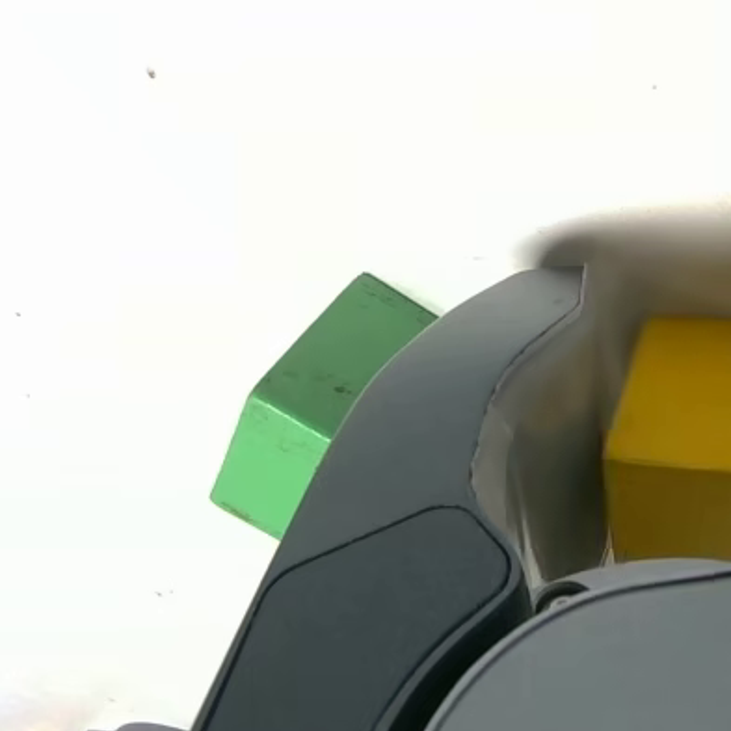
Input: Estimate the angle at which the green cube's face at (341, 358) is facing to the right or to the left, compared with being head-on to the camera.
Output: 8 degrees right
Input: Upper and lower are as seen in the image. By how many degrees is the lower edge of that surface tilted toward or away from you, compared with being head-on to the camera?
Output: 38 degrees toward
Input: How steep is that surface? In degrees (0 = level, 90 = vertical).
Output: 84 degrees
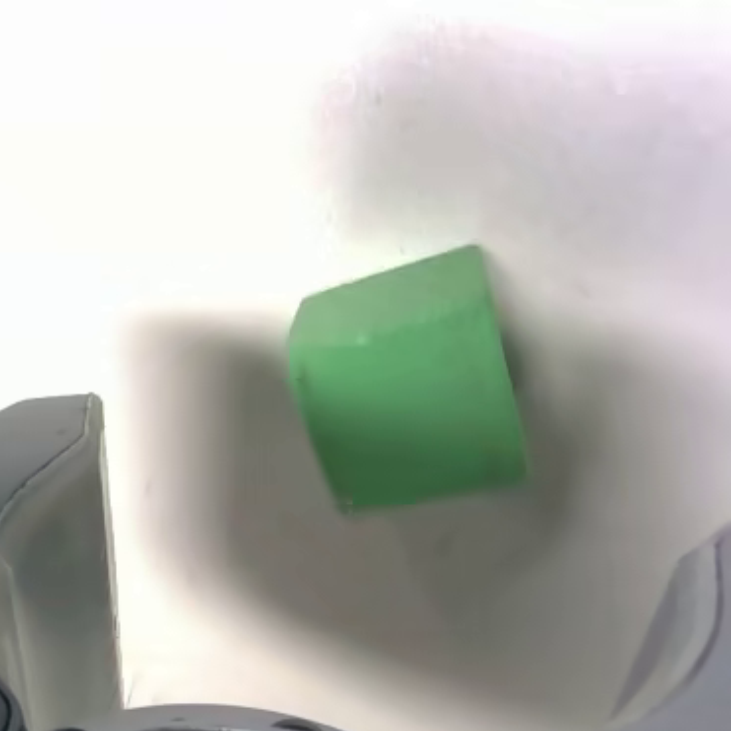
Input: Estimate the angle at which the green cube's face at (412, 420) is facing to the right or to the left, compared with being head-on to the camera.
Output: 3 degrees right
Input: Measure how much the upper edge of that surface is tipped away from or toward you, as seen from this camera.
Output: 28 degrees toward
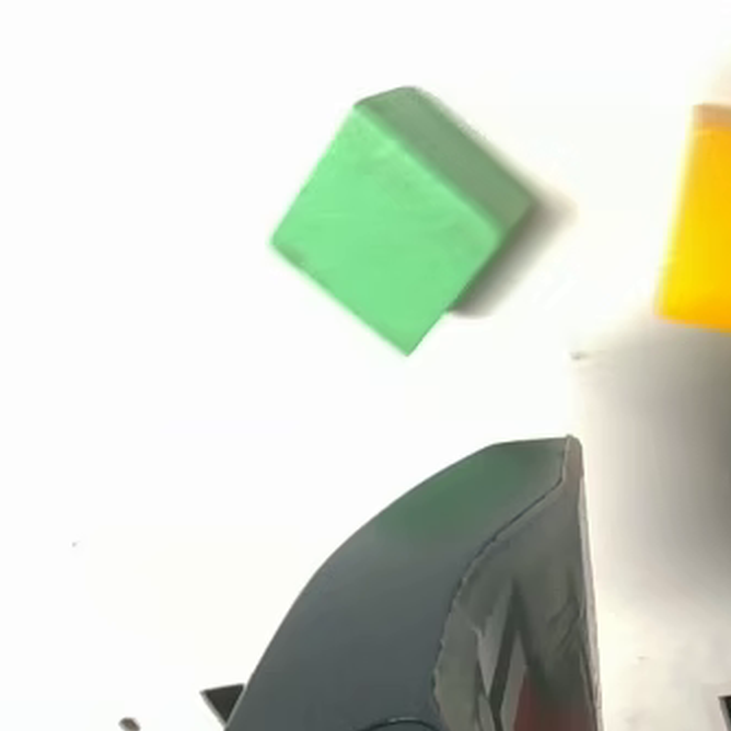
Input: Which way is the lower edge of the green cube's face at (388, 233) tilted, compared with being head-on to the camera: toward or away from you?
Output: Away
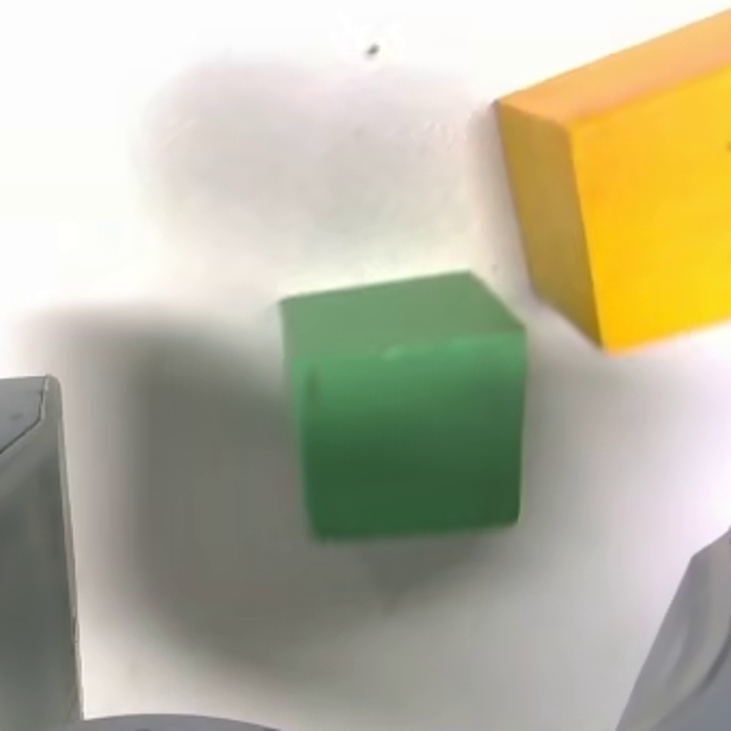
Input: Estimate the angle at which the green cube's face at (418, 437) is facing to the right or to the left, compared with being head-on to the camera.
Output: 11 degrees right
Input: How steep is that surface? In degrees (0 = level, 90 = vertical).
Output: 2 degrees
